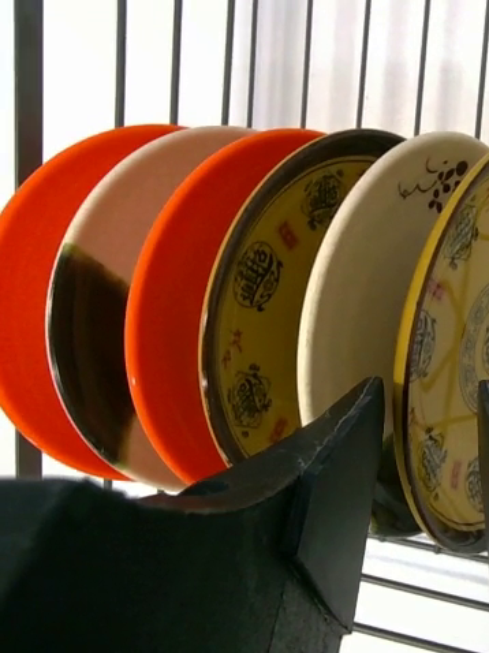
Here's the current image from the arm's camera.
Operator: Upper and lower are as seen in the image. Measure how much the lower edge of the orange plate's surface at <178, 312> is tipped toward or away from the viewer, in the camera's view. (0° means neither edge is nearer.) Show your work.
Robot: Normal (right, down, forward): x=0.50, y=0.12, z=-0.86
Result: away from the viewer by 6°
